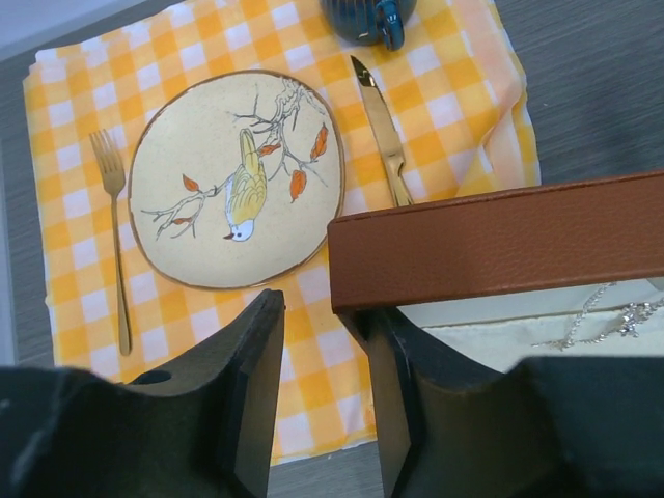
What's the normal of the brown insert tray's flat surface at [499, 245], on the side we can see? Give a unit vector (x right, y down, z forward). [-0.23, -0.34, -0.91]
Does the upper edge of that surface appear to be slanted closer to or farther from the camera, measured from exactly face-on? farther from the camera
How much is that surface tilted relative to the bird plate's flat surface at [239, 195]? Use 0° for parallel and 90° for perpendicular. 9 degrees
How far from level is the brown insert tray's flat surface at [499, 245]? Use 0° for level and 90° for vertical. 9 degrees
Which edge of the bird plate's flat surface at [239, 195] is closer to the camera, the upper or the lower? the lower edge
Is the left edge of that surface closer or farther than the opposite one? farther
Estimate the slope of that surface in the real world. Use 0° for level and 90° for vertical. 1 degree
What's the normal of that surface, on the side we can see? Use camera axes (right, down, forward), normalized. [-0.17, -0.21, -0.96]
